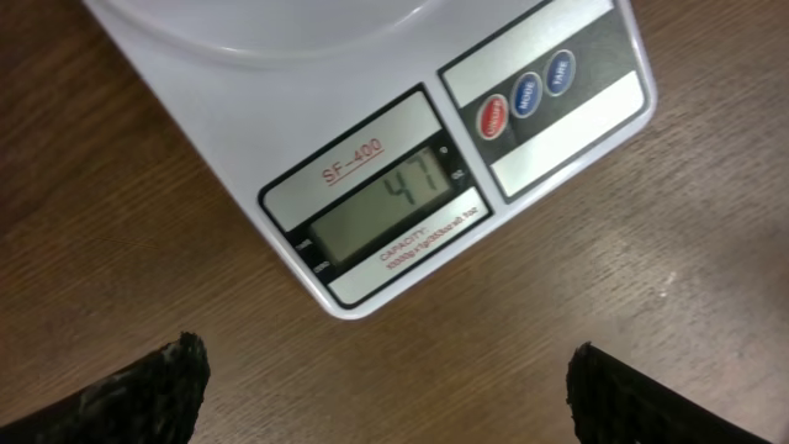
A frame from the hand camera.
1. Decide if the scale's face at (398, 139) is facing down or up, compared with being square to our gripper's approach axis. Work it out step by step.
Normal (right, down, forward): (0.19, 0.26, -0.95)
Fingers: (0.01, -0.44, 0.90)
Result: Up
